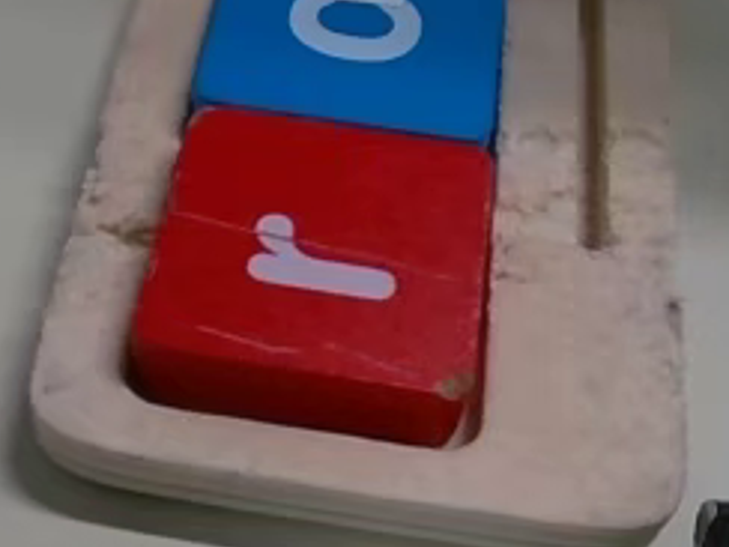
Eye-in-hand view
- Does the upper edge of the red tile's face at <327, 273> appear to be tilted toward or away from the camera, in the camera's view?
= away from the camera
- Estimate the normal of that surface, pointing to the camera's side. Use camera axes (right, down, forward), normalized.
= (0.16, -0.63, -0.76)
